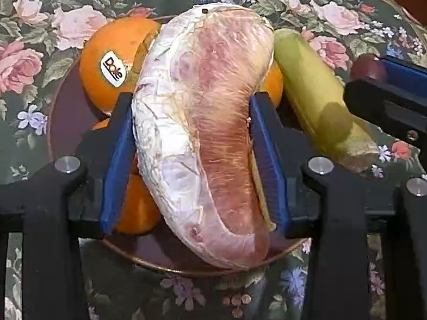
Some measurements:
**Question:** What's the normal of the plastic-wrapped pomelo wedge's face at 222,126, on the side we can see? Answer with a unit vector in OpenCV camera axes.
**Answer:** [0.43, -0.18, -0.89]

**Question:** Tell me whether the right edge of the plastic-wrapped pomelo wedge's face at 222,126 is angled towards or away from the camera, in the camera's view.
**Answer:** away

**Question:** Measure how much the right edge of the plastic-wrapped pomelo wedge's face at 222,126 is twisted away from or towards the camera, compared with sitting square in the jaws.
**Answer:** away by 22°

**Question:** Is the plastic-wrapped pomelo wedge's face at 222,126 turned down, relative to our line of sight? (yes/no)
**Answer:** no

